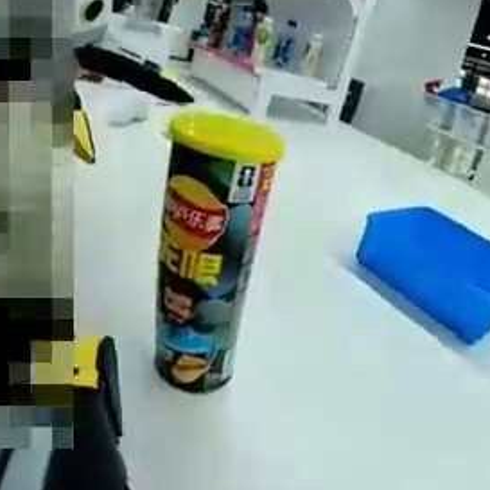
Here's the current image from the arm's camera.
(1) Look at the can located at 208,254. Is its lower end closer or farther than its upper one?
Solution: farther
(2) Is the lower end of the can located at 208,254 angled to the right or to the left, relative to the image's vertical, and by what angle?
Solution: left by 9 deg
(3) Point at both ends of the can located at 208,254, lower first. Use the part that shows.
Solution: 192,392 and 236,116
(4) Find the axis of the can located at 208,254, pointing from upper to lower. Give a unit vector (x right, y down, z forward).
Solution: x=-0.19, y=0.84, z=0.51
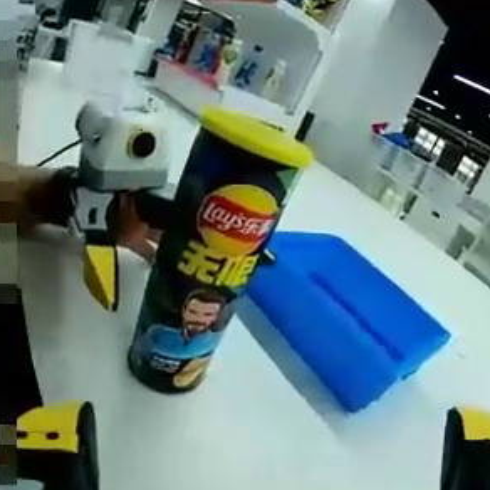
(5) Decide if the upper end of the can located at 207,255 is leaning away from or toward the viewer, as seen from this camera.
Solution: toward
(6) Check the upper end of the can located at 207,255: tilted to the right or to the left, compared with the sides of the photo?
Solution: right
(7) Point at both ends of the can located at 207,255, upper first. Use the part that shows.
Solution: 262,122 and 157,390
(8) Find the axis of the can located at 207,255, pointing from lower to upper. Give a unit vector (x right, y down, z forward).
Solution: x=0.37, y=-0.81, z=-0.46
